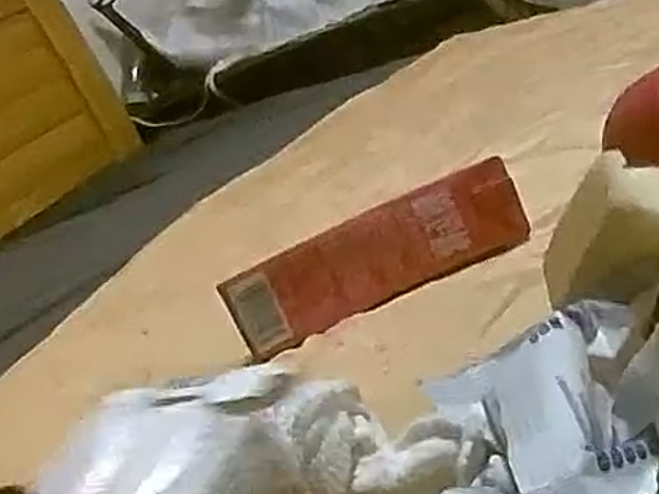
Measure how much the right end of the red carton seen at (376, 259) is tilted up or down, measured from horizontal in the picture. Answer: 26° up
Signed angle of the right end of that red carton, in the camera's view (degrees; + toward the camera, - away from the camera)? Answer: 3
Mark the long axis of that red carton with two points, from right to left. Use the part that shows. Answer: (519, 195) and (237, 331)
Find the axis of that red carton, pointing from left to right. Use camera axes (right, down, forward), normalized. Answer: (0.90, -0.44, -0.09)
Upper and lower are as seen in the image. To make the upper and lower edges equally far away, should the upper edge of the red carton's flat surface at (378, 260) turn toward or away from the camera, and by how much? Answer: Turn it 6° away from the camera
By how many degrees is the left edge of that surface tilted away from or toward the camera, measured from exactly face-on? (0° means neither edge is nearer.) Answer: 0°
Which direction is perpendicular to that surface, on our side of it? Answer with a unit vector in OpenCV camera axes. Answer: (-0.05, 0.08, -1.00)
